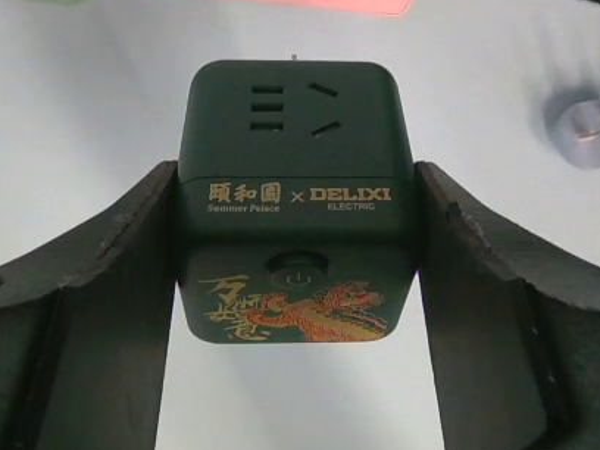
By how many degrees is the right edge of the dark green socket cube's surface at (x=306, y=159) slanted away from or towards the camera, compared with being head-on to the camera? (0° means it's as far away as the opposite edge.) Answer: 3 degrees away
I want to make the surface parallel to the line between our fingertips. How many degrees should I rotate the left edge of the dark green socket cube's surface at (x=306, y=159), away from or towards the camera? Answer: turn it 3 degrees away from the camera
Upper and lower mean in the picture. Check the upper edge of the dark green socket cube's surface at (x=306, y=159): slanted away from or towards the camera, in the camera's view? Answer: away
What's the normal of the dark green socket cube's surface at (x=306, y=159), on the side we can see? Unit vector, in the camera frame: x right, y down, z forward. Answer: x=0.03, y=-0.52, z=-0.85
